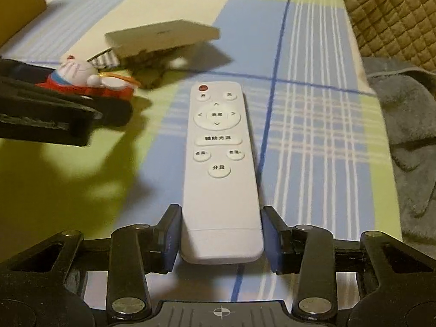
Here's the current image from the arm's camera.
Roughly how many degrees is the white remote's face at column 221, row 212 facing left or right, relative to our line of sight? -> left by 2 degrees
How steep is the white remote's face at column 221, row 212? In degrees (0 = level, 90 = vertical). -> 4 degrees
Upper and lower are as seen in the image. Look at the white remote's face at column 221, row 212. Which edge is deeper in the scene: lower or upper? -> the upper edge
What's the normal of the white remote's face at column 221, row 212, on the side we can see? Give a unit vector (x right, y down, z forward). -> (-0.04, -0.67, -0.74)
